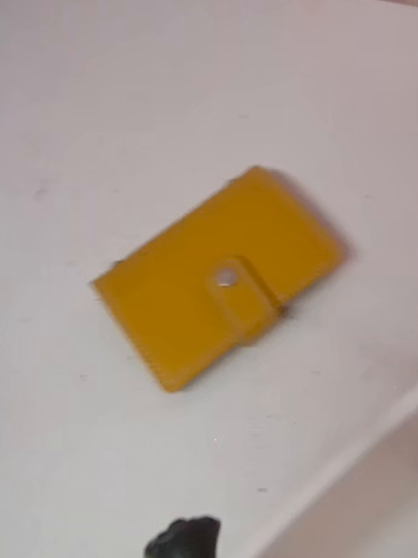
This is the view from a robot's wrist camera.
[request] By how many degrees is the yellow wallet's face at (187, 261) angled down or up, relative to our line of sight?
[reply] 37° up
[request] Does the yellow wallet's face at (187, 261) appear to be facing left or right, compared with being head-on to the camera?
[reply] left
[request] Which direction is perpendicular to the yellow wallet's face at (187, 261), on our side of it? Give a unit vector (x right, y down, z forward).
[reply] x=-0.22, y=-0.56, z=-0.80
